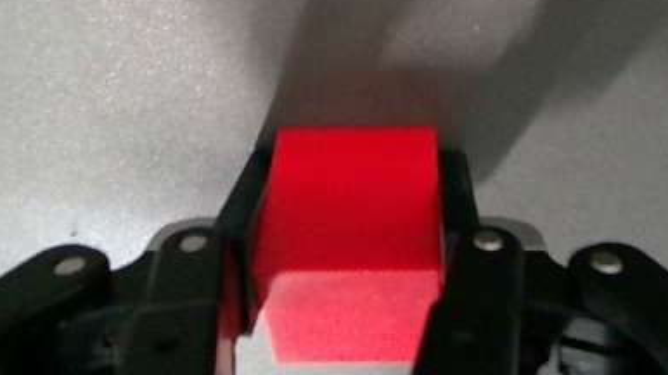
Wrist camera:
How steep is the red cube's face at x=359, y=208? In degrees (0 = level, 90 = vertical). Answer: 87 degrees.
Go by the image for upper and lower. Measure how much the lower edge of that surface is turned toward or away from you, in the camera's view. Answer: 33 degrees toward me.
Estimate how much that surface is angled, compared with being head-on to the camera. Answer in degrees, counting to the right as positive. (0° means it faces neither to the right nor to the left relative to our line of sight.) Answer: -3
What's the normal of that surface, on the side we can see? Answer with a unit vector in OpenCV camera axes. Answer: x=-0.07, y=-0.57, z=-0.82
